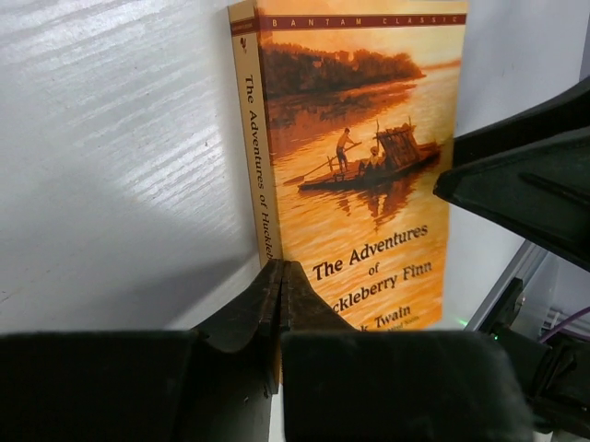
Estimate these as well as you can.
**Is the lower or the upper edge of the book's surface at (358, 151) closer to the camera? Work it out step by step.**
Normal (right, down, forward): [0.52, 0.27, -0.81]
Result: Upper

